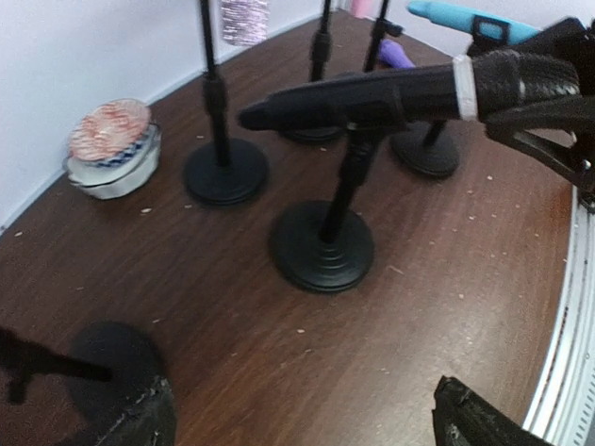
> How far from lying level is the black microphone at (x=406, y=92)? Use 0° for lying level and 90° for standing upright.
32 degrees
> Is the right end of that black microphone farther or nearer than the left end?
Nearer
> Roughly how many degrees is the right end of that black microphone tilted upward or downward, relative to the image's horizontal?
Up by 6 degrees
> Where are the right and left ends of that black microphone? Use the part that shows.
(x=578, y=85) and (x=239, y=123)
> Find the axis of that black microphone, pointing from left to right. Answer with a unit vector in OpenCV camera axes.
[0.81, 0.03, -0.58]
